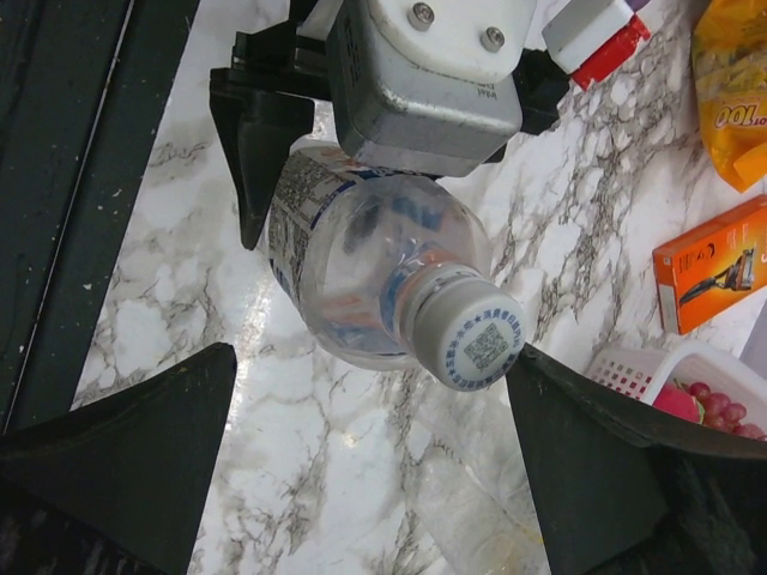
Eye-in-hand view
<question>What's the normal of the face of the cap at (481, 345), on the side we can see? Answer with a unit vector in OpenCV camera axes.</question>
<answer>[0.41, 0.39, -0.83]</answer>
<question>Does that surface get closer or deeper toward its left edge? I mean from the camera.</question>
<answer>closer</answer>
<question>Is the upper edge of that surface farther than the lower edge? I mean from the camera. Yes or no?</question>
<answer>no</answer>
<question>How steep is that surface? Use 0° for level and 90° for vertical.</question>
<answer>12°</answer>
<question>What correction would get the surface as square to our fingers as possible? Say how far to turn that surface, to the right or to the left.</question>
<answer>turn it 26° to the left</answer>
